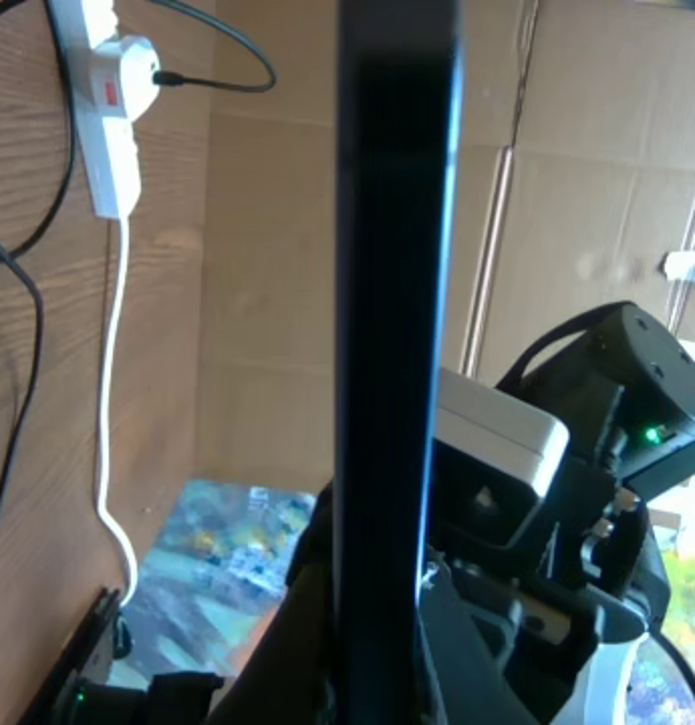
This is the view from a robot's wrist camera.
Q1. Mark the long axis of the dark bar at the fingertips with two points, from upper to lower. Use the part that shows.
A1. x=395, y=0 and x=377, y=724

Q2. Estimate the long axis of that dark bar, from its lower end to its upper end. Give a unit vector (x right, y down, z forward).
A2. (0.00, -0.93, -0.36)

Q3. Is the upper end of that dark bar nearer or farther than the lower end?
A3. Nearer

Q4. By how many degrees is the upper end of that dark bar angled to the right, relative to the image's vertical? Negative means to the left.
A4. 1

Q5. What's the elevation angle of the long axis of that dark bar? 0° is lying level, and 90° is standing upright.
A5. 6°

